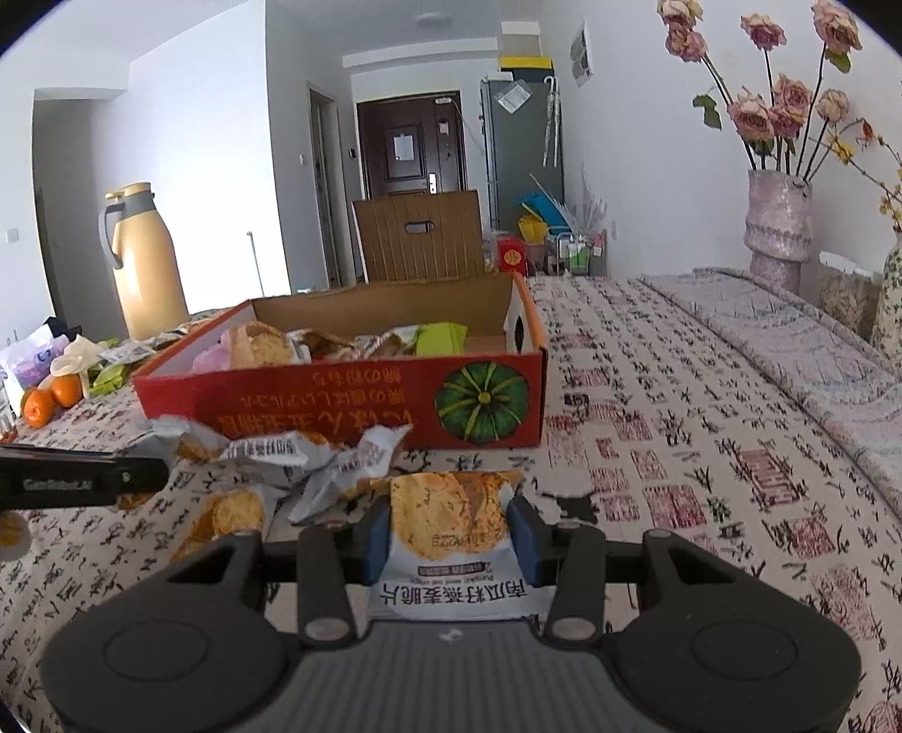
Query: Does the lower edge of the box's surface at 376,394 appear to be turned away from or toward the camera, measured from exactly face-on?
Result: away
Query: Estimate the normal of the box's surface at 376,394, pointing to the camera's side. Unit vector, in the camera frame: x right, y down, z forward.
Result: x=-0.06, y=0.45, z=-0.89
